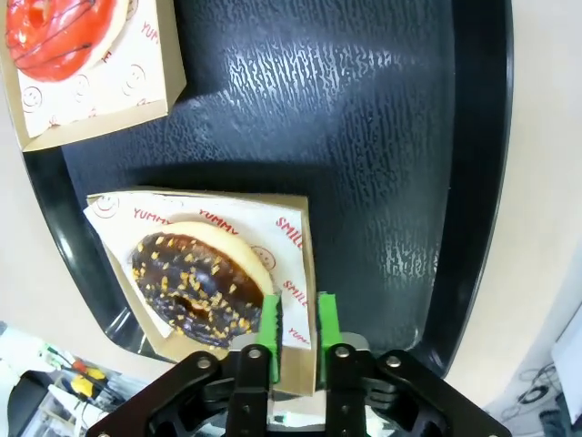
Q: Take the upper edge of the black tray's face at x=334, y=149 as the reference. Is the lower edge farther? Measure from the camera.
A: yes
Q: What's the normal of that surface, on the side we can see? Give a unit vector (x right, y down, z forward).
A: x=-0.19, y=0.49, z=-0.85
